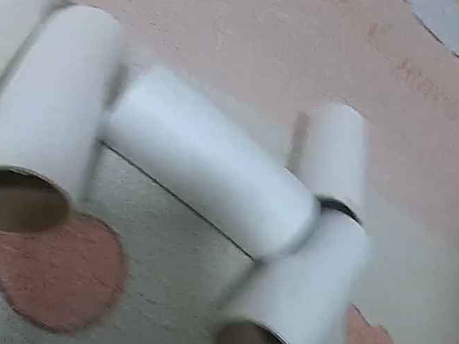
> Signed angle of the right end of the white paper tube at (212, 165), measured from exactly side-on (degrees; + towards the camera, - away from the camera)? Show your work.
Ends: right (297, 244); left (122, 93)
Axis, left to right (right, down, forward): [0.71, 0.67, 0.23]
Result: -12
